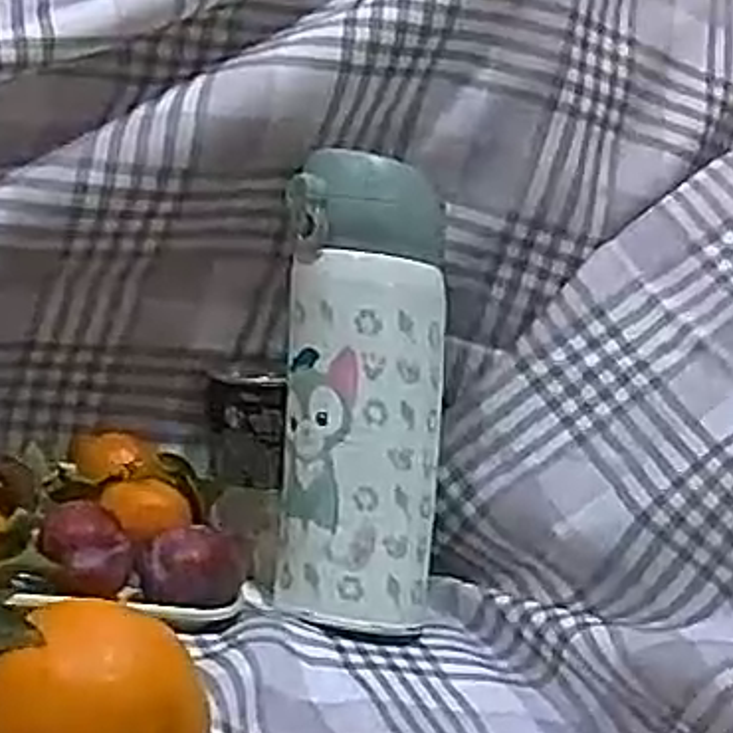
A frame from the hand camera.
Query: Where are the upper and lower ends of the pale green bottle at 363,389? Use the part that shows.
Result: 365,148 and 348,631
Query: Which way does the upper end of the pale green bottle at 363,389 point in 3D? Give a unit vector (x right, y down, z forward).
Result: (0.08, -1.00, 0.06)
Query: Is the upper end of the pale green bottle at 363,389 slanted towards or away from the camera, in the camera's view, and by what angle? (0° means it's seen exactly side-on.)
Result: 3° away from the camera
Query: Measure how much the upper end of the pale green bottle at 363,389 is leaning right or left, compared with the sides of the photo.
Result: 2° right
